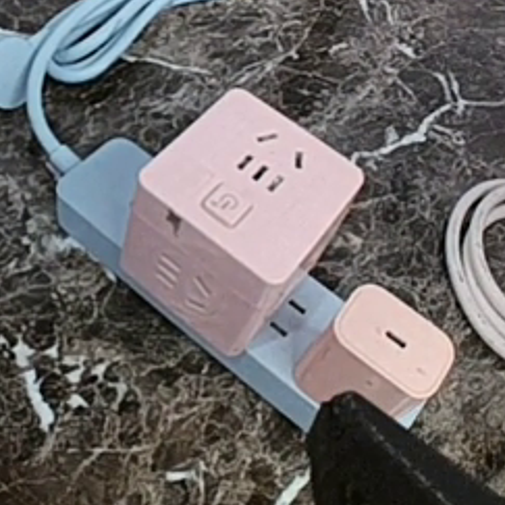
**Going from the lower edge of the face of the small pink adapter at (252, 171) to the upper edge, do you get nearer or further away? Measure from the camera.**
further away

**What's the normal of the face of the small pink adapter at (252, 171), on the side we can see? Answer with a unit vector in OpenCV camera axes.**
x=0.24, y=-0.50, z=-0.83

